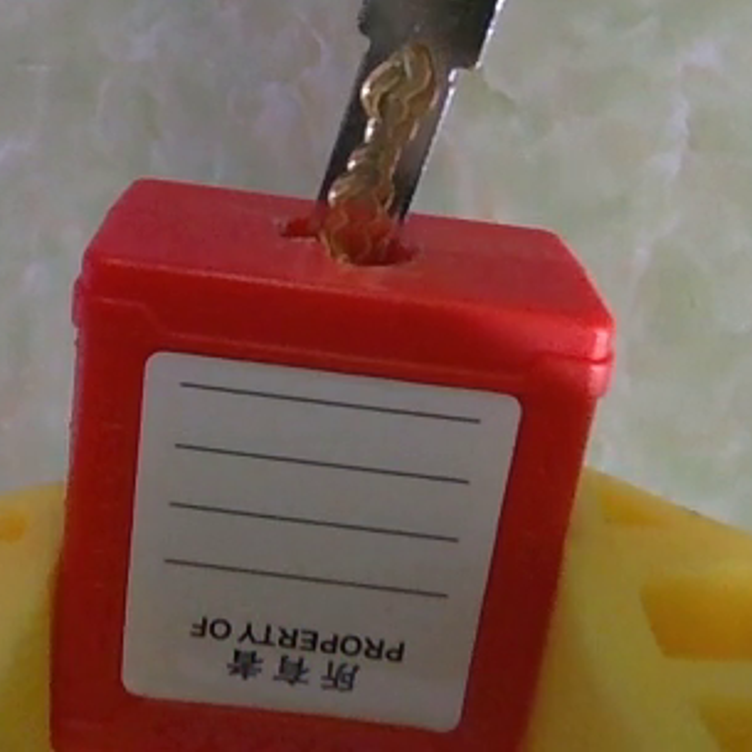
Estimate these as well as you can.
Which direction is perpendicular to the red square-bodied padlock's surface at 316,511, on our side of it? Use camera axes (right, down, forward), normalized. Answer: x=0.03, y=0.43, z=-0.90
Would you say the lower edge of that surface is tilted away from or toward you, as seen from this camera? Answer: away
